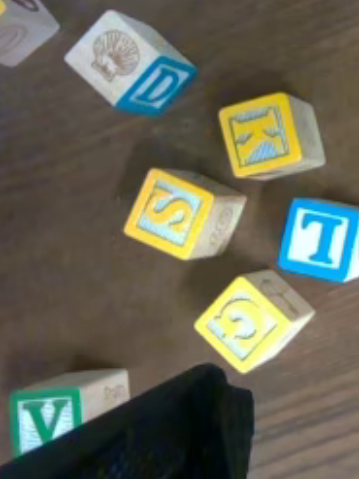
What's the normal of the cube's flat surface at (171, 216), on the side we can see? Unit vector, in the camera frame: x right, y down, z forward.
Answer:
[-0.50, 0.04, -0.86]
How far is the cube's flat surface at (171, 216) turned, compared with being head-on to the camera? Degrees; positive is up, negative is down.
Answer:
-1
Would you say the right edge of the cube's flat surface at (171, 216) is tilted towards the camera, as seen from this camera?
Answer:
yes
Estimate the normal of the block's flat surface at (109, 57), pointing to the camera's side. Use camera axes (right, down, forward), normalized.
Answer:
[-0.51, 0.05, -0.86]
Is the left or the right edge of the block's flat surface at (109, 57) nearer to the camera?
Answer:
the right edge
